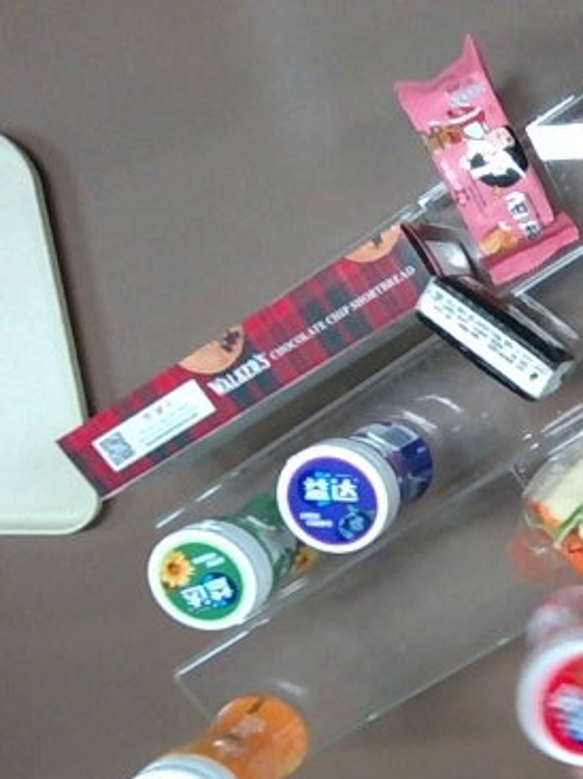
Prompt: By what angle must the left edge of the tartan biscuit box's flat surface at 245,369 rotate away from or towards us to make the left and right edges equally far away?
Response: Turn it 28° towards us

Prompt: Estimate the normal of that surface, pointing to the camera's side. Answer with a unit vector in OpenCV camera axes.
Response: (-0.43, 0.16, -0.89)

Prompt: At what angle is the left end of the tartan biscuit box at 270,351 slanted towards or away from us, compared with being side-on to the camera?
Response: 27° away

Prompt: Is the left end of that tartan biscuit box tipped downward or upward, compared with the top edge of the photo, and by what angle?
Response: 33° down

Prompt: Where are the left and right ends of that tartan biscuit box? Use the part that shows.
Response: 80,476 and 438,240

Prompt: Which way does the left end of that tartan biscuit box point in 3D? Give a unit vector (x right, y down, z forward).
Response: (-0.73, 0.52, 0.45)

